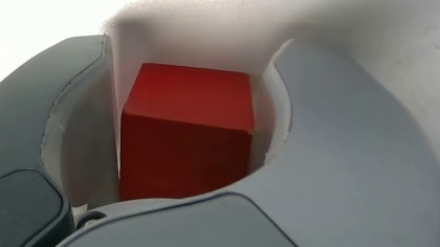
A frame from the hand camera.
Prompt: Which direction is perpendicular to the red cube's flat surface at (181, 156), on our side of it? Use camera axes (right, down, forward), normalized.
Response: [-0.02, 0.45, -0.89]

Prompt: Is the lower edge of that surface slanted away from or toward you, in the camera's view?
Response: away

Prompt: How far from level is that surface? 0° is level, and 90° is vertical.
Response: 6°

